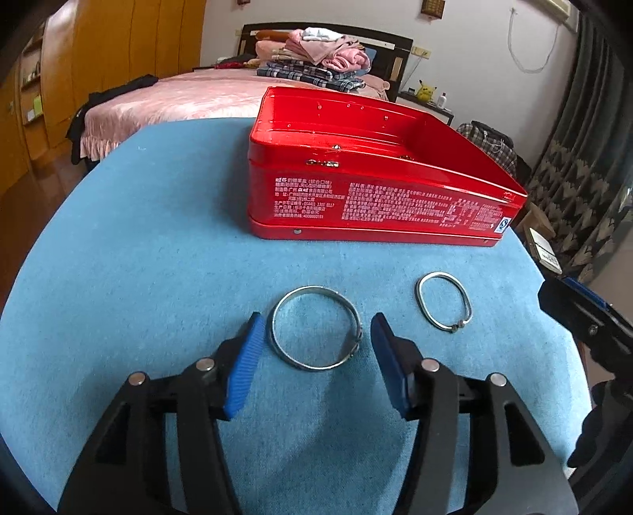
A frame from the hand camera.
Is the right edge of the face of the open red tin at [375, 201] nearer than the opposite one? Nope.
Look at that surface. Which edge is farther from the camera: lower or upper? The lower edge.
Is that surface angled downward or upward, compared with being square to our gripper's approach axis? Downward.
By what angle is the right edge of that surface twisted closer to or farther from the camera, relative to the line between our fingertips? Farther from the camera by 7 degrees.
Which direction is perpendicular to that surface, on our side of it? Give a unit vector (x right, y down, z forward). [0.12, 0.74, -0.66]
